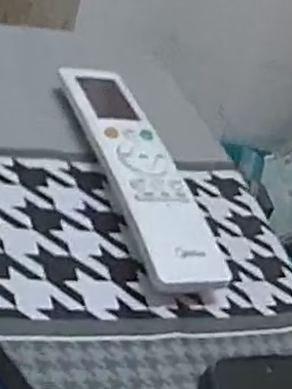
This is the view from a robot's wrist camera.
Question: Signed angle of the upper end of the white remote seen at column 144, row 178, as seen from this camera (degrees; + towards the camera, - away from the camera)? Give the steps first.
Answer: Ends: upper column 75, row 60; lower column 201, row 300
Axis, lower to upper (right, down, forward): [-0.38, -0.67, 0.64]
Result: -43

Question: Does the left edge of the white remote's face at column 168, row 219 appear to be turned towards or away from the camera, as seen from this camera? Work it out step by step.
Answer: Normal (right, down, forward): [0.37, -0.72, -0.58]
Result: Towards the camera

